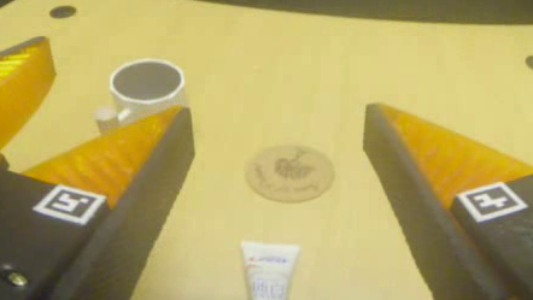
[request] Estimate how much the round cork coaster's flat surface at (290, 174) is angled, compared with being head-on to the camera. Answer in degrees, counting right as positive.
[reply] 5
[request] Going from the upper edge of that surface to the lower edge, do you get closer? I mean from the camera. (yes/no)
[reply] yes
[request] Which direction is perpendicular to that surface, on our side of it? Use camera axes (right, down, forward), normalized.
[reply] [0.04, -0.58, -0.82]
